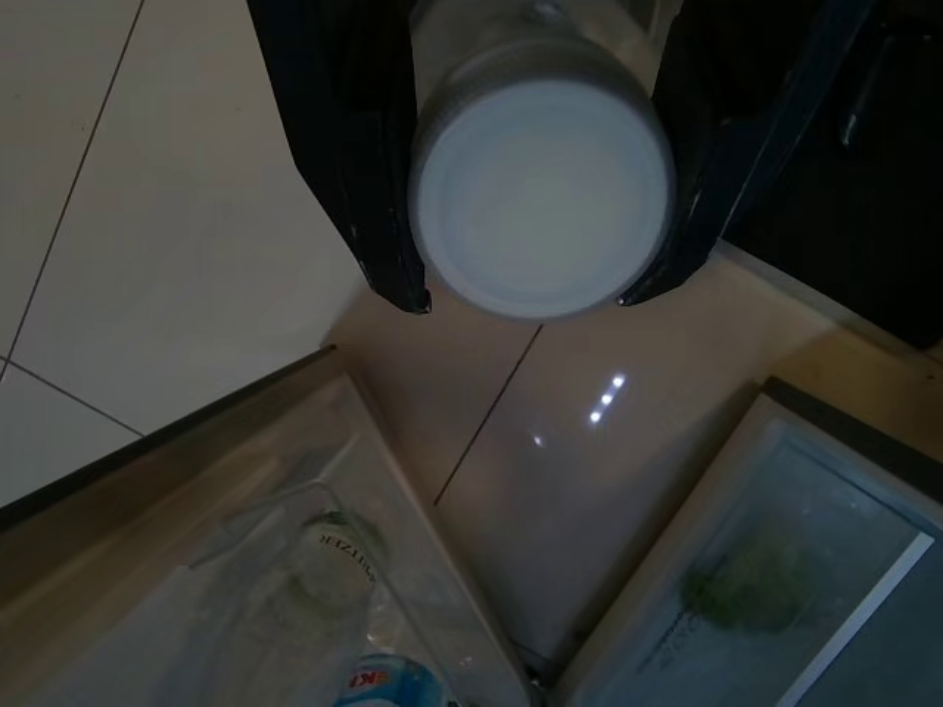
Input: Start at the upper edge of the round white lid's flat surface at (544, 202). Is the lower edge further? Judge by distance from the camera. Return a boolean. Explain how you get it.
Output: Normal (right, down, forward): [0.03, 0.60, -0.80]
Result: True
